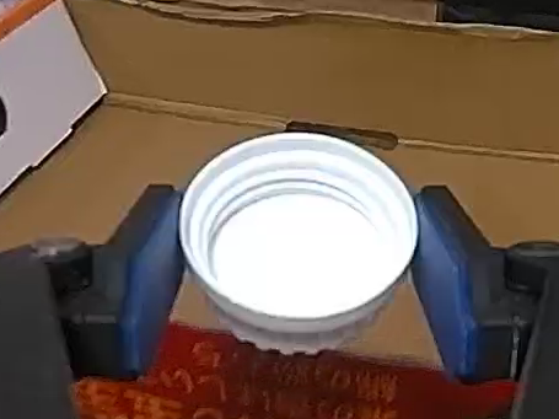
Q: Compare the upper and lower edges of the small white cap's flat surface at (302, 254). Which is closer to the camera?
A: lower
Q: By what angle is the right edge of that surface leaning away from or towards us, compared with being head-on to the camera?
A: towards by 3°
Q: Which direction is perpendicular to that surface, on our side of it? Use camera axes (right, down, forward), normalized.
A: [-0.06, -0.59, -0.80]
